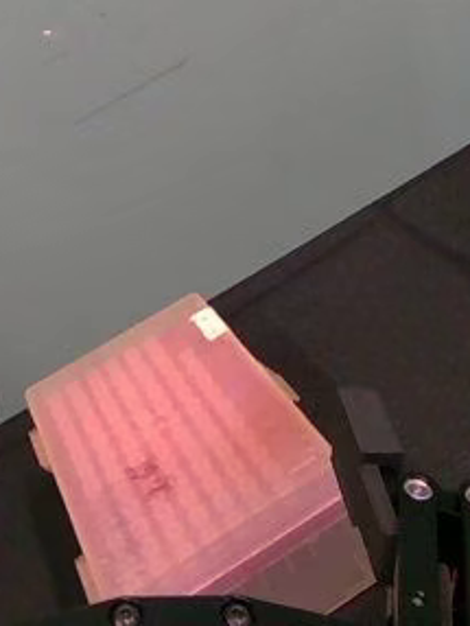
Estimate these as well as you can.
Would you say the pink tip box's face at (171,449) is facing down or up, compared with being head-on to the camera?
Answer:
up
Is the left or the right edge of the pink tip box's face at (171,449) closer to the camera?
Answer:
right
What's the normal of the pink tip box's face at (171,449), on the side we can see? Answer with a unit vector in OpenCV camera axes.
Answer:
x=-0.28, y=-0.75, z=-0.60
